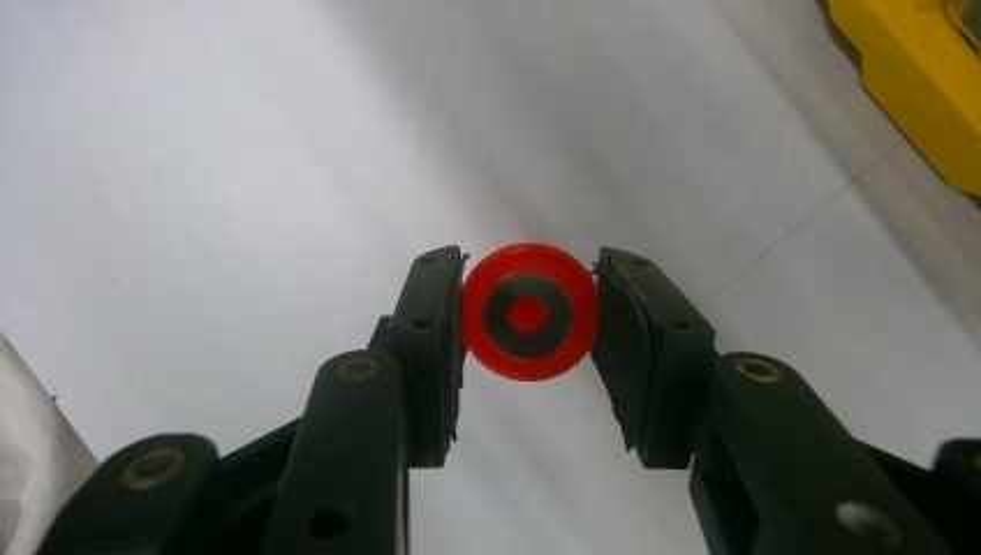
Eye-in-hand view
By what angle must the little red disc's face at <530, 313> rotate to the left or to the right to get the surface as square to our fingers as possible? turn it to the right by 1°
